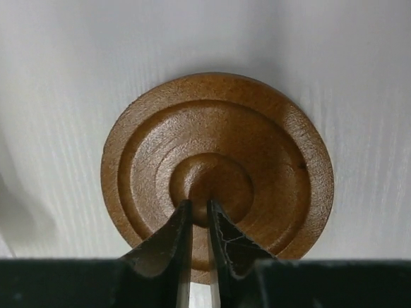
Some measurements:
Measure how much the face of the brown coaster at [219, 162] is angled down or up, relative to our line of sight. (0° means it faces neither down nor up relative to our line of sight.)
down by 23°
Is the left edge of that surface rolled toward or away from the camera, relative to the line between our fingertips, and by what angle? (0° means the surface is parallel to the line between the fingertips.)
away by 9°
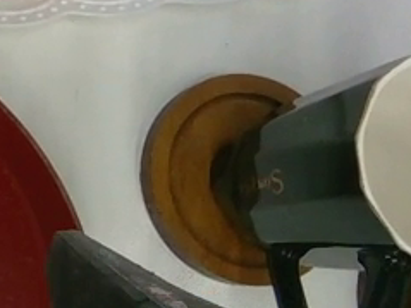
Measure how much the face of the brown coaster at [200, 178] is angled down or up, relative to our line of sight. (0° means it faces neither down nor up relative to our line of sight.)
up by 9°
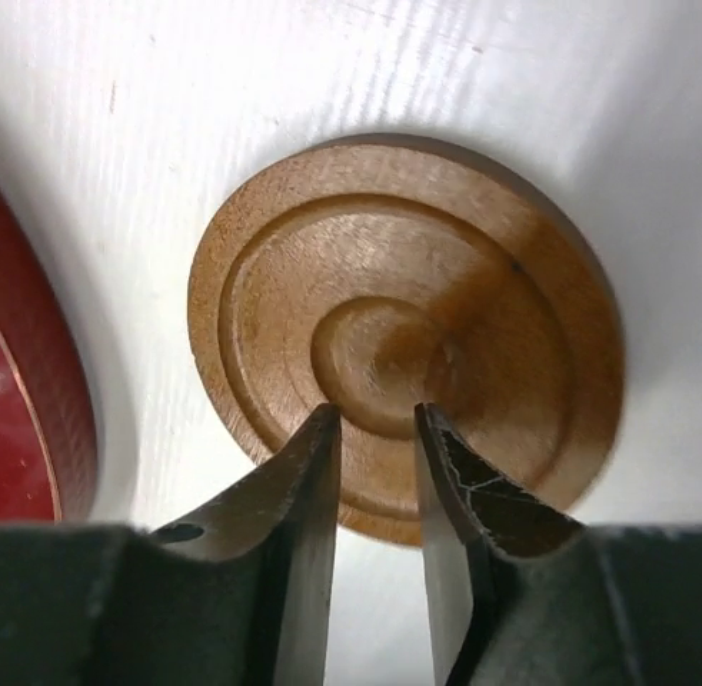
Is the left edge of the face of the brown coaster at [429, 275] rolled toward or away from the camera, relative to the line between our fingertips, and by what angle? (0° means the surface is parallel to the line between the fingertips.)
away by 21°
